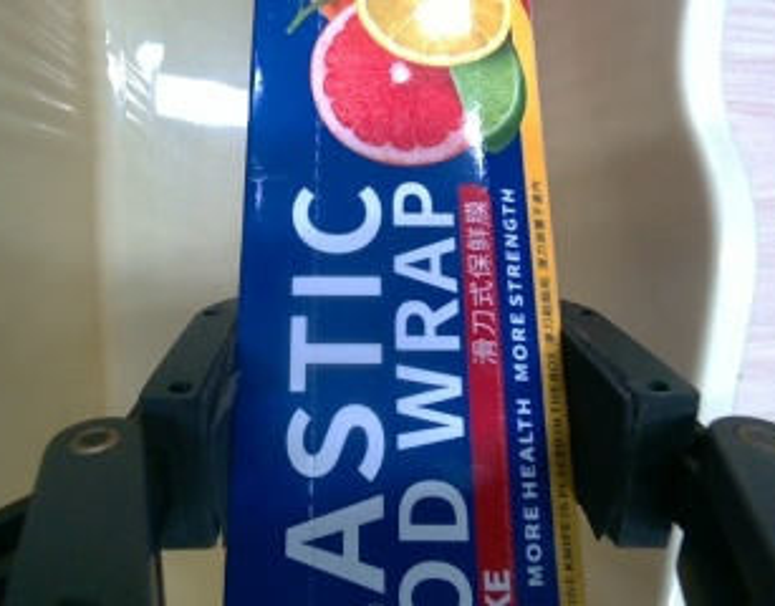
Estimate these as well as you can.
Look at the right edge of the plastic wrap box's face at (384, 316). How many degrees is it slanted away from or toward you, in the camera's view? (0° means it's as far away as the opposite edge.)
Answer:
Away by 7 deg.
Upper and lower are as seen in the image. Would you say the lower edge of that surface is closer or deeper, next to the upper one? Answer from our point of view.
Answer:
Closer.
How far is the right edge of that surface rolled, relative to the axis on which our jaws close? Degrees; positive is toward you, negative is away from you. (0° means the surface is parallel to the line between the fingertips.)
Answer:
-2
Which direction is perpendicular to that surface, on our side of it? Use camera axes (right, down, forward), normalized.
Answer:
[0.12, -0.19, -0.97]
